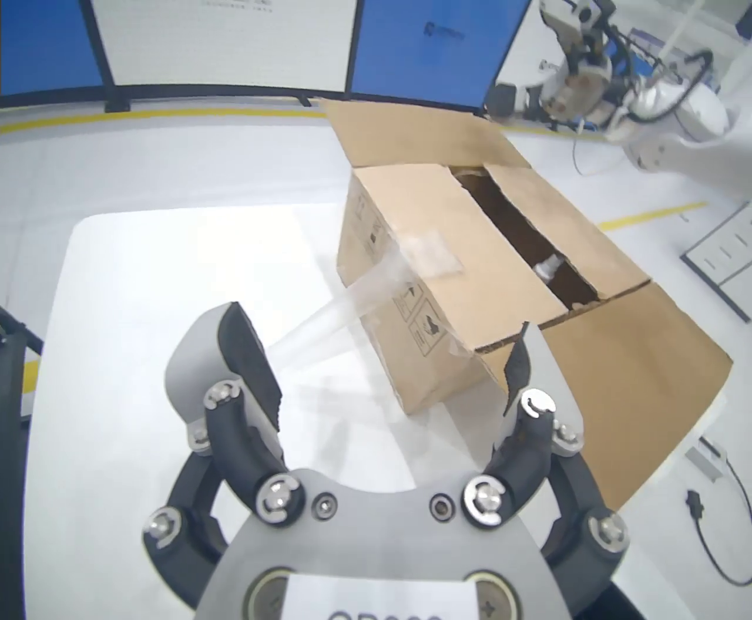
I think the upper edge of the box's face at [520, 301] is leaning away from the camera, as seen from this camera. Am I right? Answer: yep
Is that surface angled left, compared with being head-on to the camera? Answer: nope
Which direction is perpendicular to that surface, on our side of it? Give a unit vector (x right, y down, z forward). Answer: (0.23, -0.54, -0.81)
